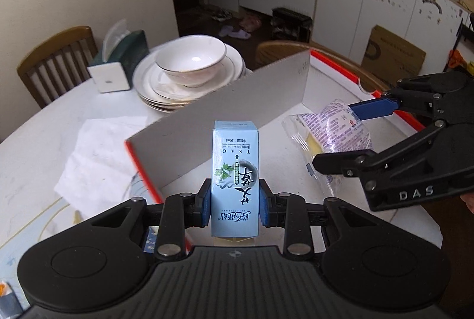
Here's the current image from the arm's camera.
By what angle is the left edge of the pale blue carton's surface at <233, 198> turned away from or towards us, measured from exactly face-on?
3° towards us

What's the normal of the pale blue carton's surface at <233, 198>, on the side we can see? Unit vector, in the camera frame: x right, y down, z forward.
x=0.07, y=-0.01, z=-1.00

